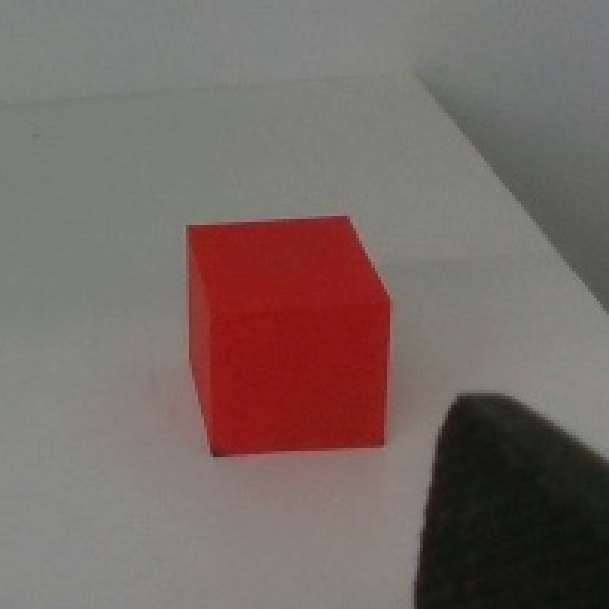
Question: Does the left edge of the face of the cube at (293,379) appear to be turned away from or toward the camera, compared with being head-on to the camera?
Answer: toward the camera

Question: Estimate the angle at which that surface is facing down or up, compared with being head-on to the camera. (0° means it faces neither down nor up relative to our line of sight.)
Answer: 38 degrees down

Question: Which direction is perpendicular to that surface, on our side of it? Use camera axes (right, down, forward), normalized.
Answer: x=0.20, y=0.57, z=-0.80

